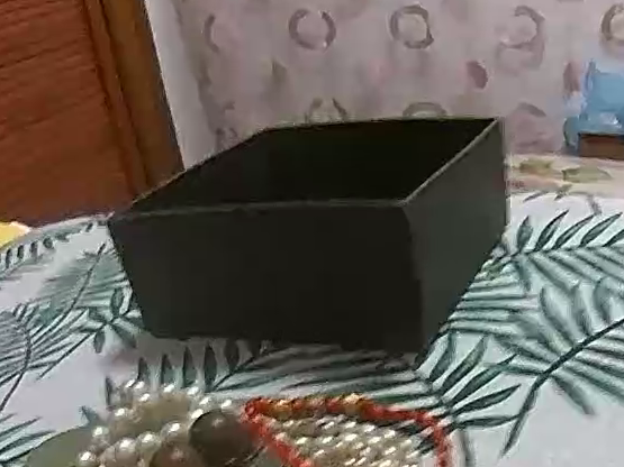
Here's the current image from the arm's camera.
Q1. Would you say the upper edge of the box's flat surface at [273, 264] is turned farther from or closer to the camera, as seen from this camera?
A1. closer to the camera

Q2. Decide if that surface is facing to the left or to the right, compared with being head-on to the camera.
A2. to the left

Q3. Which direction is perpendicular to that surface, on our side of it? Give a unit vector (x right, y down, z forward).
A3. [-0.43, 0.42, -0.80]

